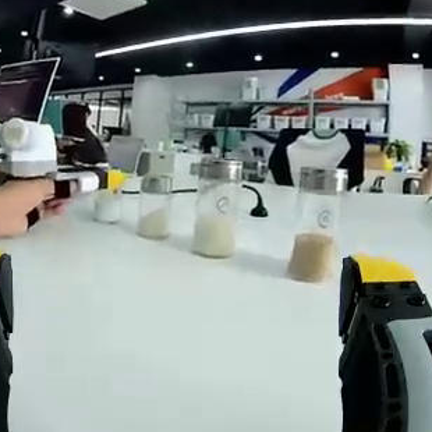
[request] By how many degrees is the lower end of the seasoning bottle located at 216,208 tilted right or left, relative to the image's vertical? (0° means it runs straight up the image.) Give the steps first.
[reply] Ends: lower 211,257; upper 221,158
Result: 6° left
